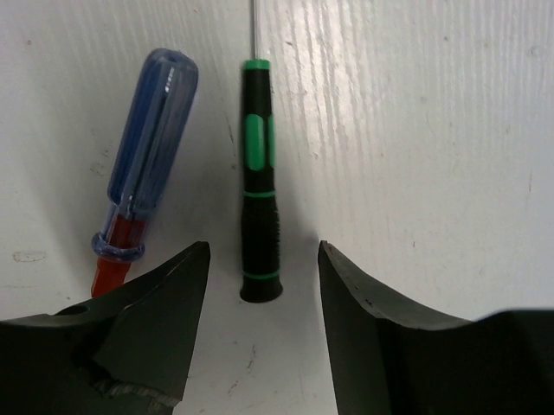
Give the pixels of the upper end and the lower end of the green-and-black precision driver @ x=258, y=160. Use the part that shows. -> x=255, y=0 and x=260, y=302
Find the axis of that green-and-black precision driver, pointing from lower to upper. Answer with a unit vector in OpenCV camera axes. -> [0.00, -0.97, -0.26]
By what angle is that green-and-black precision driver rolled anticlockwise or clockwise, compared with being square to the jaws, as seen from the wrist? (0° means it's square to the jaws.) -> anticlockwise by 1°
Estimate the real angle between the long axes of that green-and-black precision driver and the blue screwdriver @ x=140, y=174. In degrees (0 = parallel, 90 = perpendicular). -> 22°
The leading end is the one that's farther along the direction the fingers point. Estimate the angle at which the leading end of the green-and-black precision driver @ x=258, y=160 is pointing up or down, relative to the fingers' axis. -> up by 55°
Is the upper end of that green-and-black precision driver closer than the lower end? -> yes
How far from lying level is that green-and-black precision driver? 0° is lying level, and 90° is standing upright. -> 4°
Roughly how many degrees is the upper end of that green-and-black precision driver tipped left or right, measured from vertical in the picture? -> left by 1°
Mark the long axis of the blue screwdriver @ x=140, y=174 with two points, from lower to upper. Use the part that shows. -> x=104, y=298 and x=178, y=51
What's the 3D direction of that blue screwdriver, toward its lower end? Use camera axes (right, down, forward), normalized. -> [-0.38, 0.90, 0.24]
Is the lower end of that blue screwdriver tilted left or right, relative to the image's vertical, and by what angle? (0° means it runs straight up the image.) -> left by 17°
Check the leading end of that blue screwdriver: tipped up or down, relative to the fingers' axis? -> up
